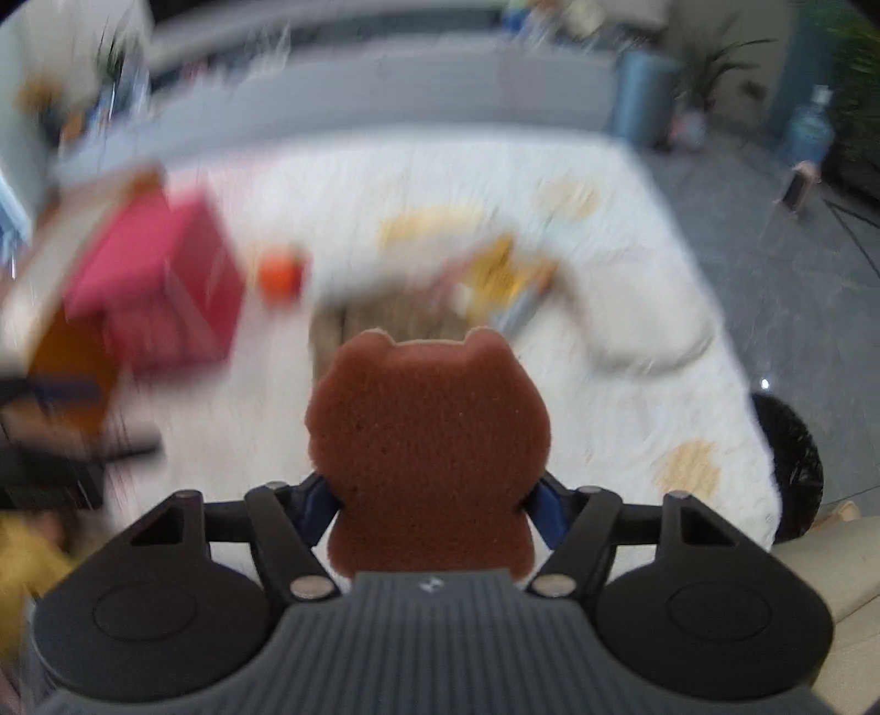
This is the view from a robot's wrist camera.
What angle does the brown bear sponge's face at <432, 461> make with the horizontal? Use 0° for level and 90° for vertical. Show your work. Normal (right, down, forward): x=0.02, y=0.07, z=-1.00
Up: x=-0.04, y=-0.58, z=-0.81
Result: 40 degrees
